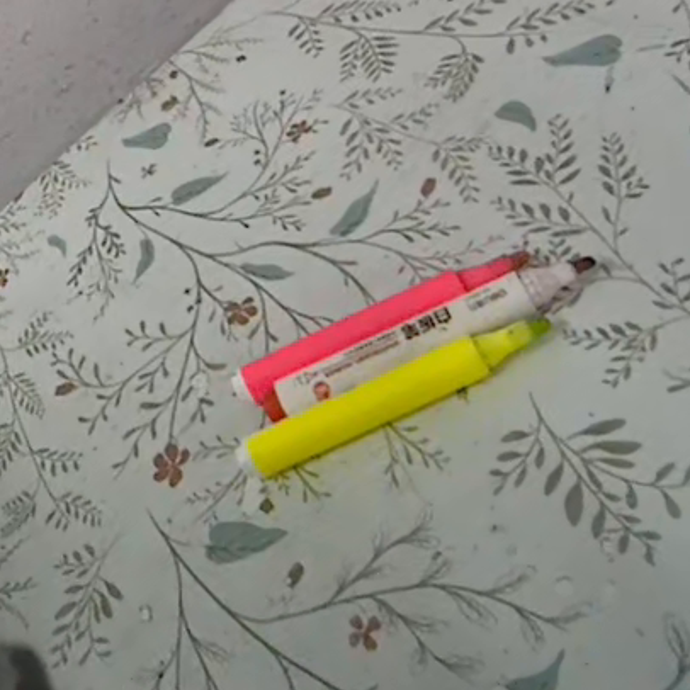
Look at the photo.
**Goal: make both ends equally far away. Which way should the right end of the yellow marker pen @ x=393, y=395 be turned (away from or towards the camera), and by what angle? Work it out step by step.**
Ends: right x=547, y=324; left x=249, y=462
Axis, left to right (right, down, forward): x=0.89, y=-0.45, z=-0.08
Result: turn it away from the camera by 4°

